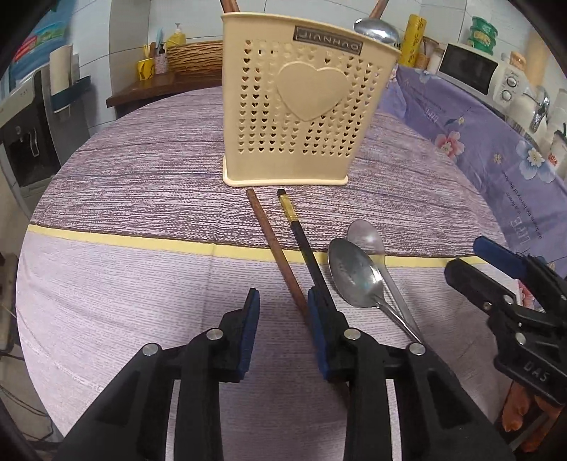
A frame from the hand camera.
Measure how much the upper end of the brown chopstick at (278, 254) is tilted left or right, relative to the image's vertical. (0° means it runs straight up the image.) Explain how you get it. Ends: upper (248, 188); lower (309, 319)
Result: 25 degrees left
